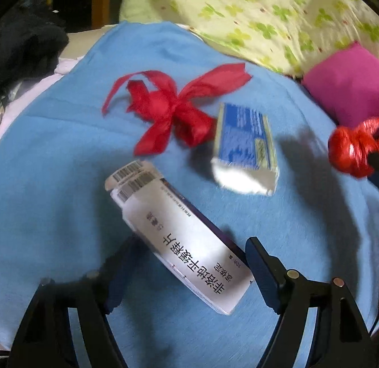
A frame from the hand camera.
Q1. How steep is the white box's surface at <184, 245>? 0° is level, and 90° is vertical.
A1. 7 degrees.

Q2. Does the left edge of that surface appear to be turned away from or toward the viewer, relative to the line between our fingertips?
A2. Toward.

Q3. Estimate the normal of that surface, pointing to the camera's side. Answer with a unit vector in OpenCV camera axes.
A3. (0.16, -0.42, -0.89)

